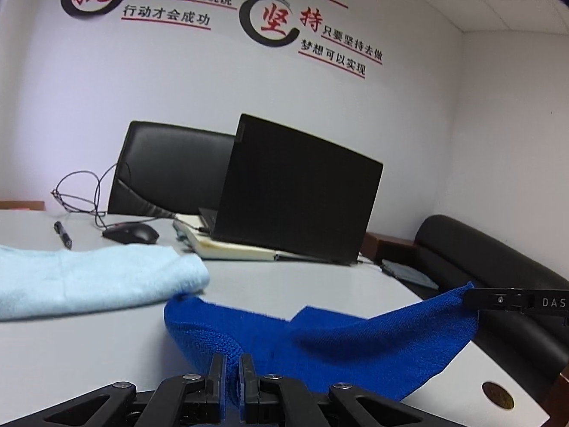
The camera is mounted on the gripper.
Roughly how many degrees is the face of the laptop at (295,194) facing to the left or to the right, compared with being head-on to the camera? To the right by 25°.
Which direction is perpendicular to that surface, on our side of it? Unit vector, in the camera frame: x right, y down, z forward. [0.38, 0.21, -0.90]
